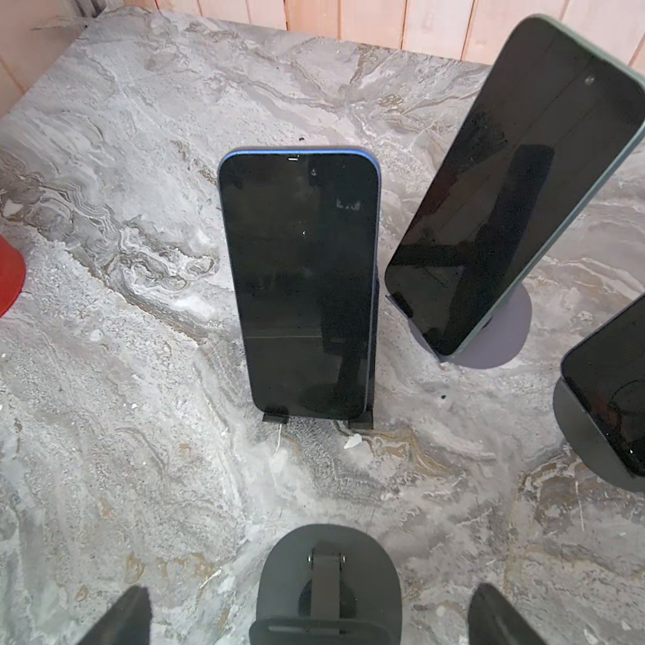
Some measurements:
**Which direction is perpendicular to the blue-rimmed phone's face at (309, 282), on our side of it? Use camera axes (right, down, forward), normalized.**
x=-0.13, y=0.56, z=-0.82

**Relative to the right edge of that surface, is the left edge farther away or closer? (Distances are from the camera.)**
farther away

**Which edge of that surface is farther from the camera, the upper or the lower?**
lower

